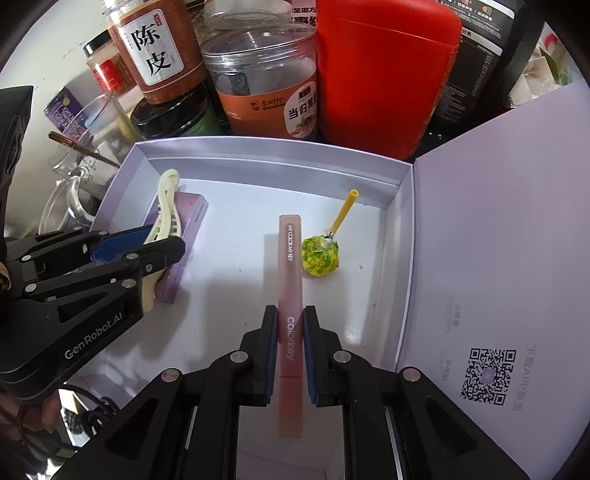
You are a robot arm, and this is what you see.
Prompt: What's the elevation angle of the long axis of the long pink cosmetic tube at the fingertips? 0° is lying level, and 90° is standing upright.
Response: 2 degrees.

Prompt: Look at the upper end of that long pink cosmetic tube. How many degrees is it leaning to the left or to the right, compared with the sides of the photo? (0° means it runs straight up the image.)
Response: 0 degrees.

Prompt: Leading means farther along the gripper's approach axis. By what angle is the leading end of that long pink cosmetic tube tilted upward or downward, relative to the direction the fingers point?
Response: Upward by 60 degrees.

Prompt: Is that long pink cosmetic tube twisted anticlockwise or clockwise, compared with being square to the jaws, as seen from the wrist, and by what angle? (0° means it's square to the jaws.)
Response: 0 degrees.

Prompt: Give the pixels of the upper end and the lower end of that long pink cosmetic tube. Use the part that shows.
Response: (290, 215) and (291, 438)

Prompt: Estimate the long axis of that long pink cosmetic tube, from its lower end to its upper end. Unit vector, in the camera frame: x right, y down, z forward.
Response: [-0.01, -0.95, 0.32]

